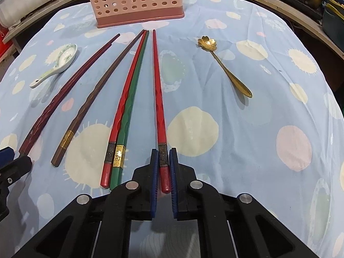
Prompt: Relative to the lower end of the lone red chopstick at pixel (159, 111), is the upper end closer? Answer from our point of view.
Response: no

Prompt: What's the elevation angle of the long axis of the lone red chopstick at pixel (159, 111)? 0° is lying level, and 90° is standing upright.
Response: 3°

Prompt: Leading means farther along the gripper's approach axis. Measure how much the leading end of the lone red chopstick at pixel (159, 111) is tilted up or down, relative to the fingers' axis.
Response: up by 40°

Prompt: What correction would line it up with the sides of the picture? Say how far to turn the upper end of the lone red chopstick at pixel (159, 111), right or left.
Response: turn it right by 5°

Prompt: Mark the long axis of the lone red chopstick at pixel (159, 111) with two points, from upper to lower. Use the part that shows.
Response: (153, 29) and (166, 193)

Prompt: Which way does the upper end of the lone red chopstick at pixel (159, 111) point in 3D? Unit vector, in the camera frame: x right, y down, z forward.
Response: x=-0.11, y=-0.86, z=0.50

